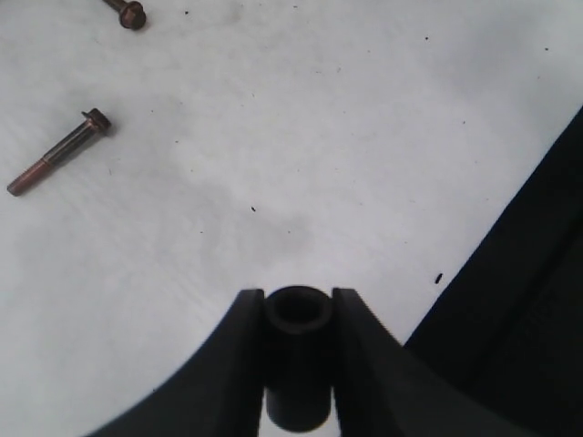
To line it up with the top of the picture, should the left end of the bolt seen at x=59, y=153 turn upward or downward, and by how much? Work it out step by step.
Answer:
Ends: left x=11, y=193; right x=104, y=116
Result: turn it 40 degrees up
